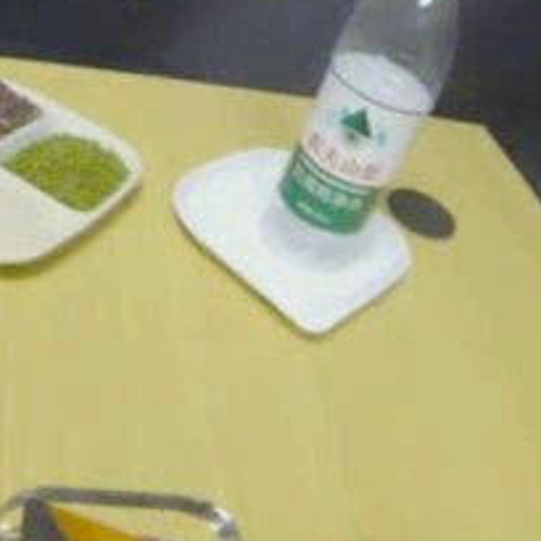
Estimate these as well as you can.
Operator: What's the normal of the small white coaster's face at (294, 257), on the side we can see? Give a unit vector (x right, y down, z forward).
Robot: [0.32, -0.67, -0.66]
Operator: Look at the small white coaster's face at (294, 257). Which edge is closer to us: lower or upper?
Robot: lower
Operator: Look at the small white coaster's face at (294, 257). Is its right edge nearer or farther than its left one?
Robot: farther
